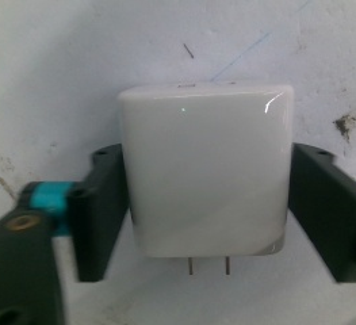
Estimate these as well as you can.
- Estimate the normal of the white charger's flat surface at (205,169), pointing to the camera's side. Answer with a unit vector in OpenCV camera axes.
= (-0.09, 0.30, -0.95)
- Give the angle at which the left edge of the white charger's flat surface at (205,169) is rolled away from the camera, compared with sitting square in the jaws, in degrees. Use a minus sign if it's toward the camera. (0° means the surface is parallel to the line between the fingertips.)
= 4
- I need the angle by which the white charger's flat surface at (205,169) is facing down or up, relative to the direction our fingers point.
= 0°
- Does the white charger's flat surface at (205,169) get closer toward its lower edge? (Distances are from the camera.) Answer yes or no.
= no
